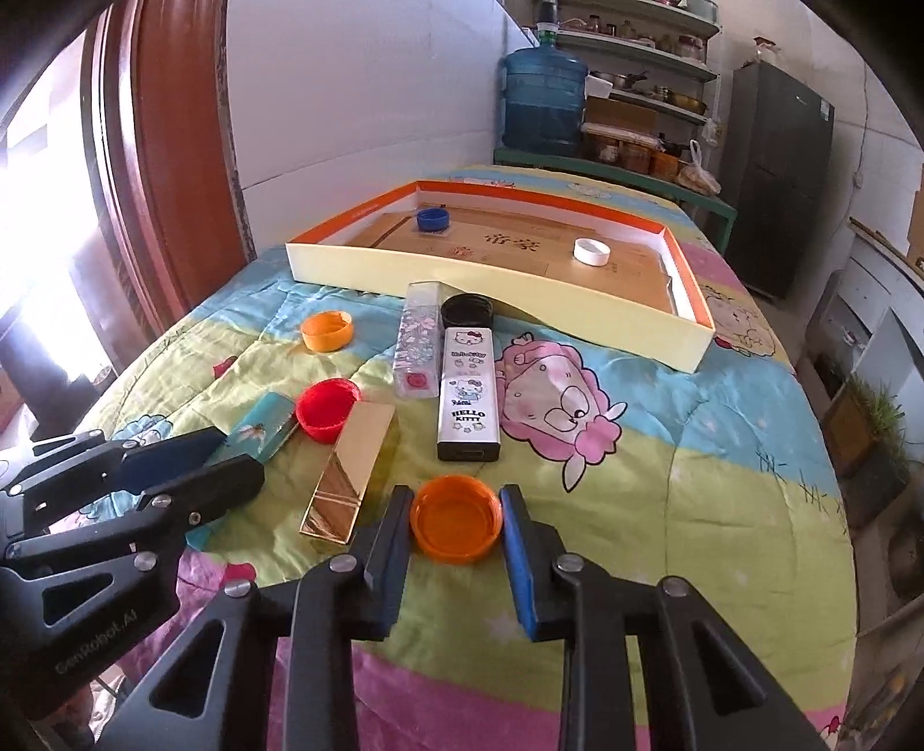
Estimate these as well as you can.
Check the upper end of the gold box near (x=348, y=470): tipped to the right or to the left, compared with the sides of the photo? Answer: Right.
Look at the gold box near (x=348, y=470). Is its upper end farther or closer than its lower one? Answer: Farther.
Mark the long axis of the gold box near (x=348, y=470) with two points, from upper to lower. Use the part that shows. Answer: (x=378, y=397) and (x=321, y=542)
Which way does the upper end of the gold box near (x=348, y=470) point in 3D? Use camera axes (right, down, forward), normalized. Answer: x=0.17, y=-0.69, z=0.71
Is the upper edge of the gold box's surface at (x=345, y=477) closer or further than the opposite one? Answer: Further.
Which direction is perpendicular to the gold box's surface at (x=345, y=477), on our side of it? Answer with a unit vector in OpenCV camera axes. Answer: x=0.01, y=-0.72, z=-0.70
